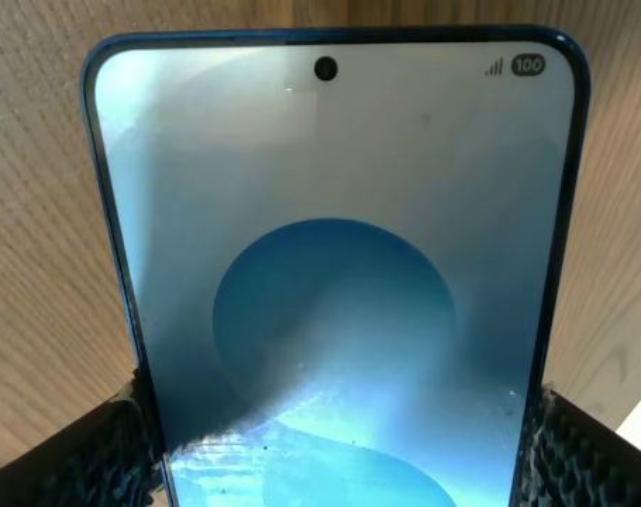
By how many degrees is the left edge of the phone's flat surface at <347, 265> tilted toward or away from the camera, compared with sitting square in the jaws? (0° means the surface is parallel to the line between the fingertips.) Away by 1°
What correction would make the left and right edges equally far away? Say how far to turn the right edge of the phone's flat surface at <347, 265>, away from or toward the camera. Turn it away from the camera by 1°
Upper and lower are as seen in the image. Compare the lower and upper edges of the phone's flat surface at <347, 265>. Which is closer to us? Upper
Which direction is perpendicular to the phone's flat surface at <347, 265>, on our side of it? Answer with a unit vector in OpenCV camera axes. [-0.07, 0.36, -0.93]
